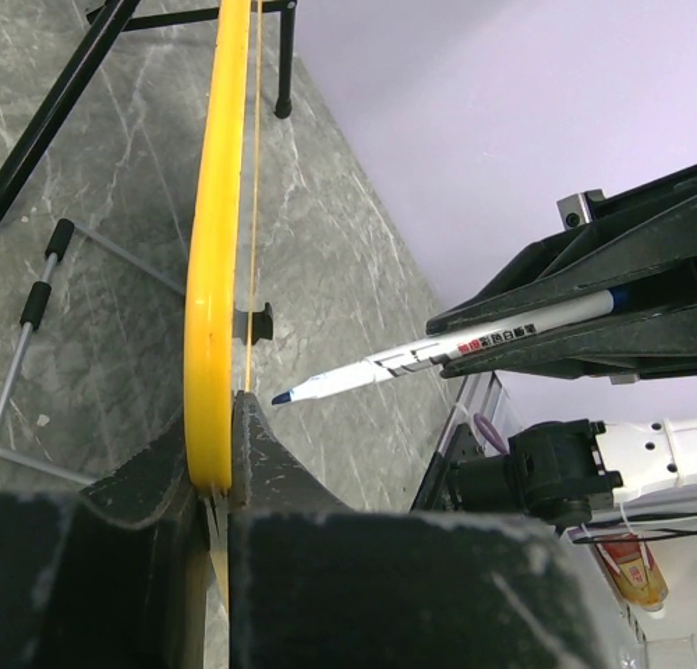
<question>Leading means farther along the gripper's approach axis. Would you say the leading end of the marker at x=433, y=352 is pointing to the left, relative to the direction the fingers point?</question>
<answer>no</answer>
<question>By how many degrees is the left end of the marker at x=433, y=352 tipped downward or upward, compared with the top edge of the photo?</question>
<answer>16 degrees downward</answer>
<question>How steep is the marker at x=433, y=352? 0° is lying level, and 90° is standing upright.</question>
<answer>47 degrees</answer>
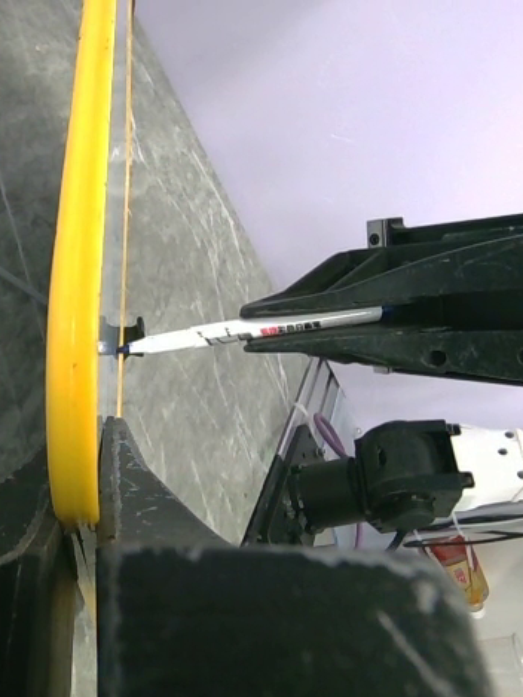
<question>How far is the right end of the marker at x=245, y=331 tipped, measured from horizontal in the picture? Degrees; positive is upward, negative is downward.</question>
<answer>8</answer>
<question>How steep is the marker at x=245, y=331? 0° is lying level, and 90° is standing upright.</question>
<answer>48 degrees</answer>
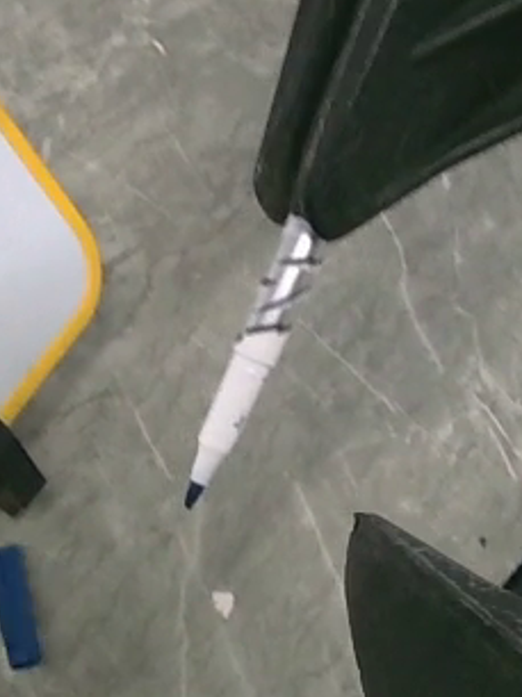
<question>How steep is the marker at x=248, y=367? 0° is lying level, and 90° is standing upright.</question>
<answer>44 degrees</answer>
